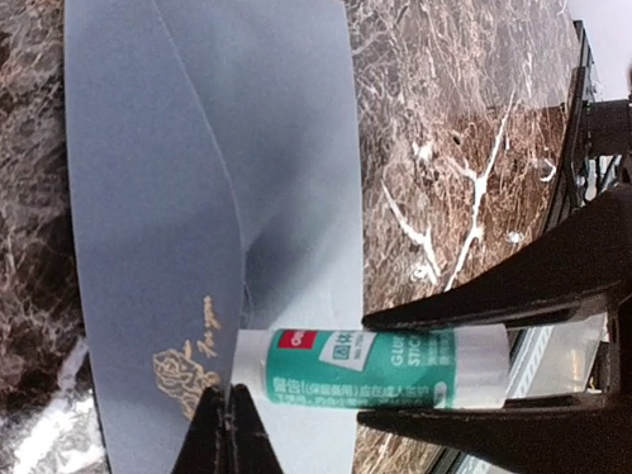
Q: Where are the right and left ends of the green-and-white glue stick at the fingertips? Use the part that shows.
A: <508, 362> and <233, 367>
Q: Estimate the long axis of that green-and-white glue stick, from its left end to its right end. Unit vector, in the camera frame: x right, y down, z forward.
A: [0.96, -0.08, -0.26]
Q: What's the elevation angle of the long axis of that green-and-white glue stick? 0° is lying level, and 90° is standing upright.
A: 57°
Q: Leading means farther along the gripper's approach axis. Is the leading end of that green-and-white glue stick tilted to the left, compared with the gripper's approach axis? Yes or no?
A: yes
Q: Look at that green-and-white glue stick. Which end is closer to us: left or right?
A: the right end
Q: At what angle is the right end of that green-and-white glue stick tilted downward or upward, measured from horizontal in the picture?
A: 1° upward
